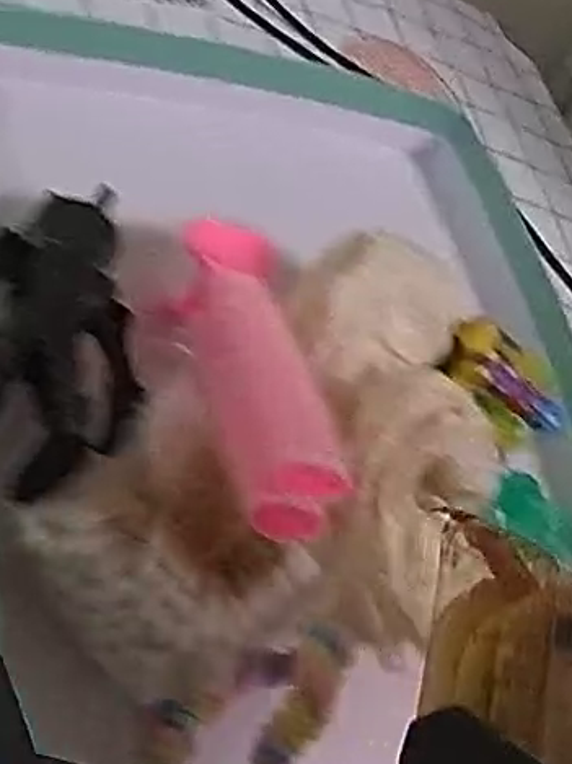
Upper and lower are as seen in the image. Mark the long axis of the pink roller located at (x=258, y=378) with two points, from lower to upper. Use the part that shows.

(x=304, y=540) and (x=204, y=218)

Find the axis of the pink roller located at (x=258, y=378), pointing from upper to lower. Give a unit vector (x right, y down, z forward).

[0.21, 0.61, -0.76]

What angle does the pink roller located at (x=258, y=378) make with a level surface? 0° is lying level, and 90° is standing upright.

18°

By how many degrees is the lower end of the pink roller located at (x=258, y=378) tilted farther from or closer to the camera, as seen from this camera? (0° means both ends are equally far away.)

Closer to the camera by 52°

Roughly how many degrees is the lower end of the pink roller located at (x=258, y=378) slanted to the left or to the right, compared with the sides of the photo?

To the right by 17°

